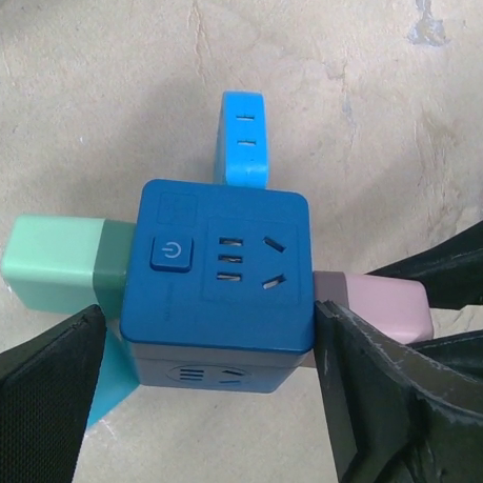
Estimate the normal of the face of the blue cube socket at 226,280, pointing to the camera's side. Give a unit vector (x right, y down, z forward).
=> x=0.13, y=-0.46, z=-0.88
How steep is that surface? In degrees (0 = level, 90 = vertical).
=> 33 degrees
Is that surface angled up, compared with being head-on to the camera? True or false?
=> true
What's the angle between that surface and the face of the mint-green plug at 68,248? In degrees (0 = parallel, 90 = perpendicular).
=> 6 degrees
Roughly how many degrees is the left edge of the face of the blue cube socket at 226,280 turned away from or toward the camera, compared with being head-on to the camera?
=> 7 degrees toward
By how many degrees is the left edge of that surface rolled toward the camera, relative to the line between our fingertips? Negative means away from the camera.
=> 7
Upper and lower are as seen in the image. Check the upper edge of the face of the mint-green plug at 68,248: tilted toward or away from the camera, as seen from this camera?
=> away
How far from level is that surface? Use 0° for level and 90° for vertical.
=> 34 degrees
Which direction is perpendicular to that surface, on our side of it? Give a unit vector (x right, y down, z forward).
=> x=0.04, y=-0.43, z=-0.90
